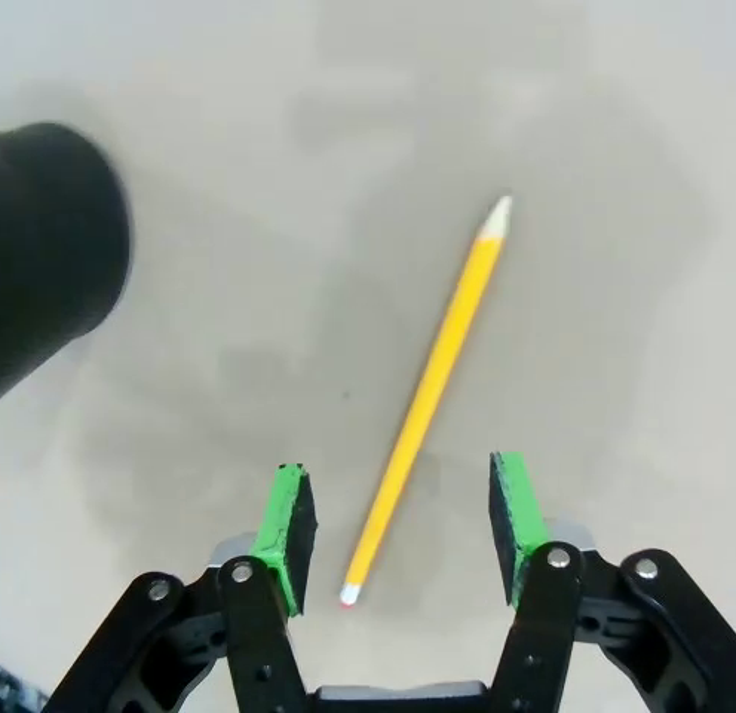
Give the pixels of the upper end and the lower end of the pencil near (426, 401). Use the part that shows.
(505, 195) and (342, 605)

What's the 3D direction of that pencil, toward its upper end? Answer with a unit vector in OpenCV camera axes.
[0.28, -0.87, -0.41]

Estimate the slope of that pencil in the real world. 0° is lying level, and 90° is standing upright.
0°.

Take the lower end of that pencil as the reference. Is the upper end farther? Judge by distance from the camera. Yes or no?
No.

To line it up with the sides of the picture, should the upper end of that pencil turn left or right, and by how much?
Turn it 22° left.

